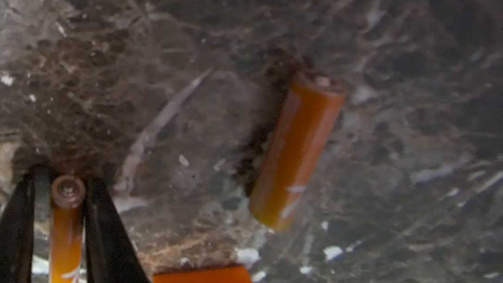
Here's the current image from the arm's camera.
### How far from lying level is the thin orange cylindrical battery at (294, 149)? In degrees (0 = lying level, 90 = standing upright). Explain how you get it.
Ends: lower (263, 224); upper (324, 75)
Axis, upper to lower (right, down, forward): x=-0.31, y=0.77, z=0.56
Up: x=0.41, y=0.63, z=-0.65
Result: 0 deg

